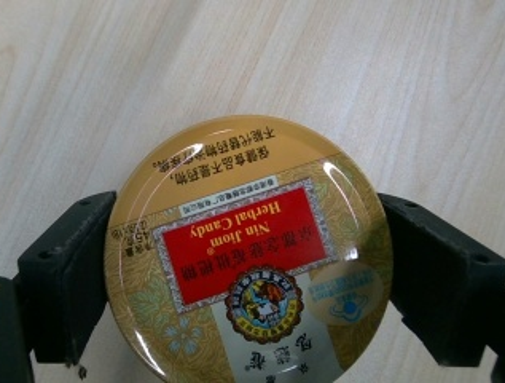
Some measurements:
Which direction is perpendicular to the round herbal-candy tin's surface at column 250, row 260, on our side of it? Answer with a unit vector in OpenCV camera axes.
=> [0.15, -0.08, -0.99]
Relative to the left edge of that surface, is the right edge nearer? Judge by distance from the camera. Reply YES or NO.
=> NO
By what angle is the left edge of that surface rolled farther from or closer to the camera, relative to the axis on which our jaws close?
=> Closer by 2°.
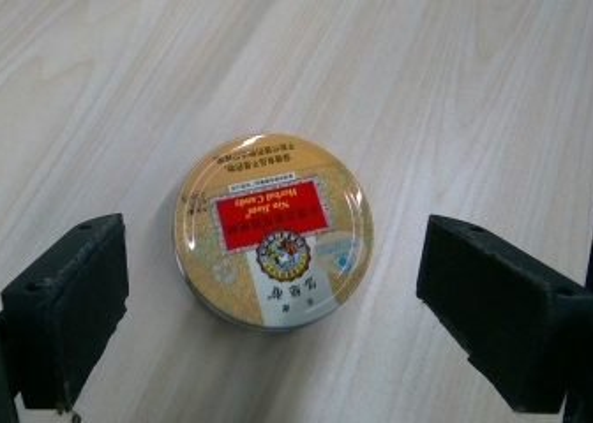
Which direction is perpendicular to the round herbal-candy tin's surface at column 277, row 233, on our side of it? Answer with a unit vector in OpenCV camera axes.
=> [0.21, -0.32, -0.92]
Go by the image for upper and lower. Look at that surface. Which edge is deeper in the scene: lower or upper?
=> Upper.
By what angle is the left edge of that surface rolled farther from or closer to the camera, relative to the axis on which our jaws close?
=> Closer by 4°.
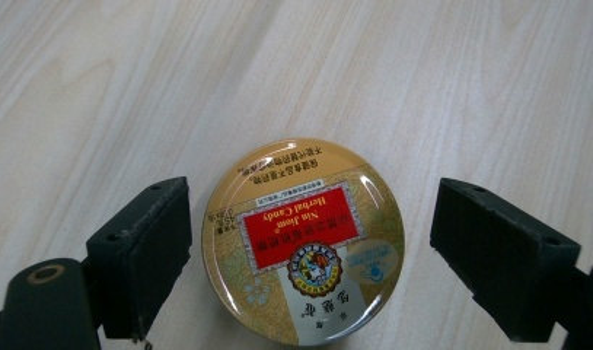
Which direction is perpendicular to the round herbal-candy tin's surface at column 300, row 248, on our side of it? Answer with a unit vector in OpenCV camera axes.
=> [0.09, -0.20, -0.98]
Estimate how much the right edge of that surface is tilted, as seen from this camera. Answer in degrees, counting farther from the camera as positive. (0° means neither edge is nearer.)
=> 6
